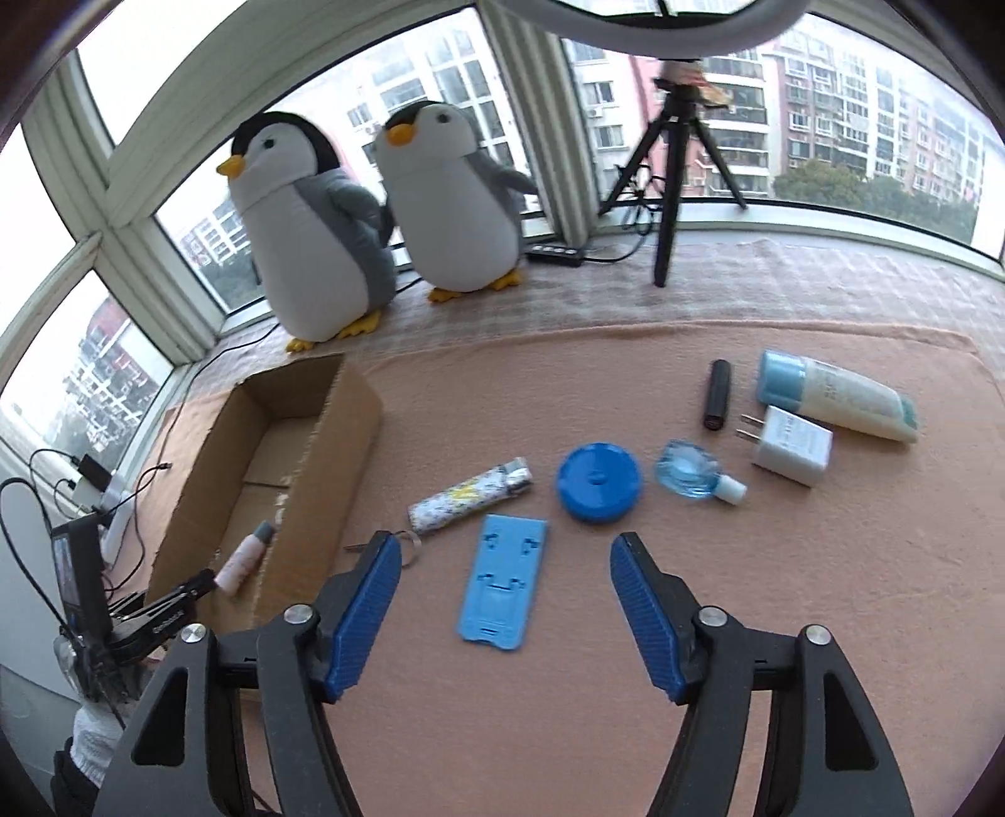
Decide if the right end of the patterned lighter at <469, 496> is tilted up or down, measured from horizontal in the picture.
Up.

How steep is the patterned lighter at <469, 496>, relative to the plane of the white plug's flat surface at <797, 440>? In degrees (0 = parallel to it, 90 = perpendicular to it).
1°.

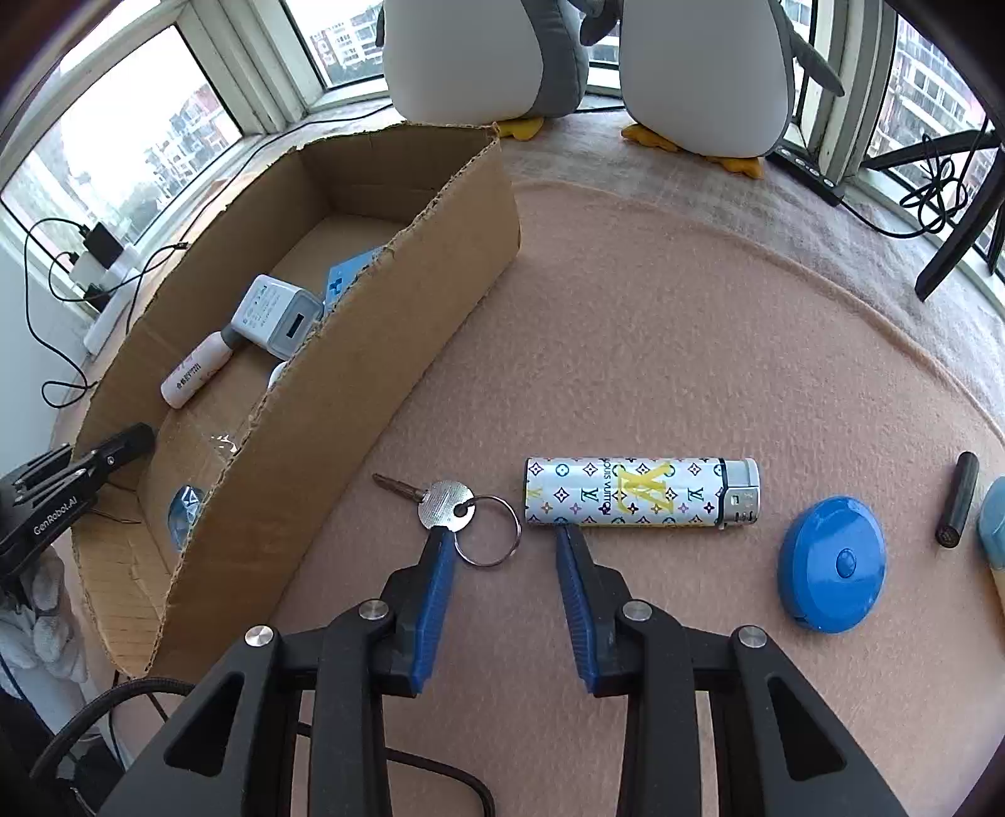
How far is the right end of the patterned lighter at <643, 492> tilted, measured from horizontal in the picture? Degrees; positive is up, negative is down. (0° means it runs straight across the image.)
-1

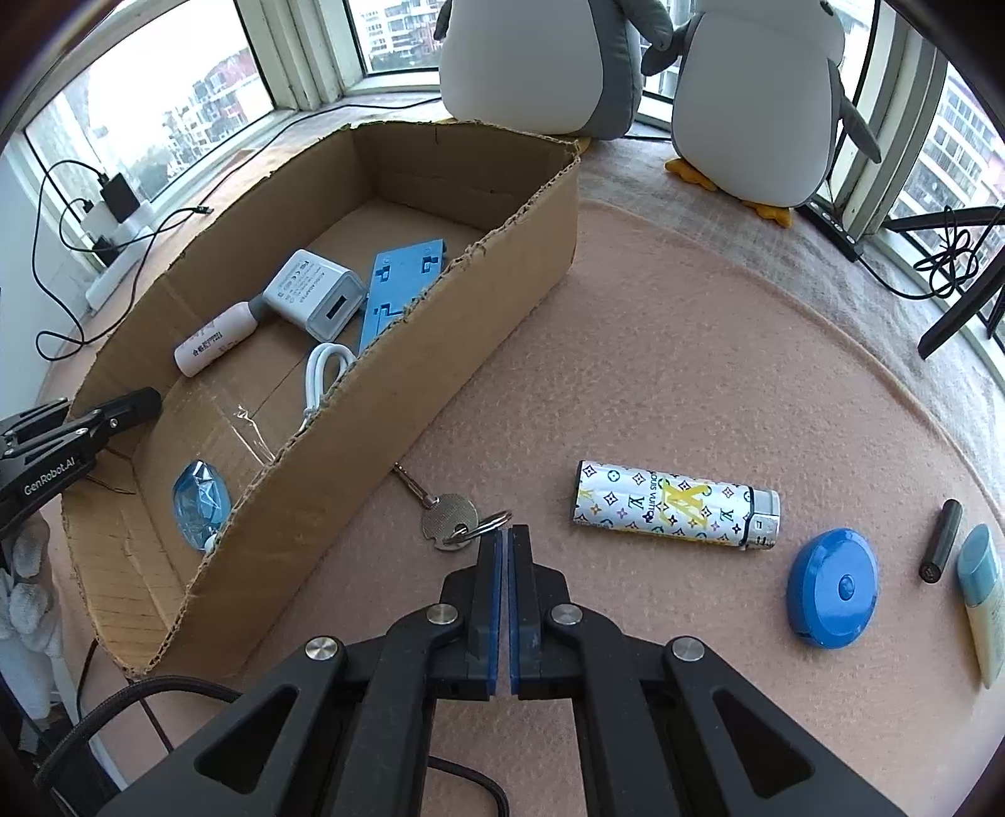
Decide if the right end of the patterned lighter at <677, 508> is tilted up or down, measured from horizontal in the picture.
Down.

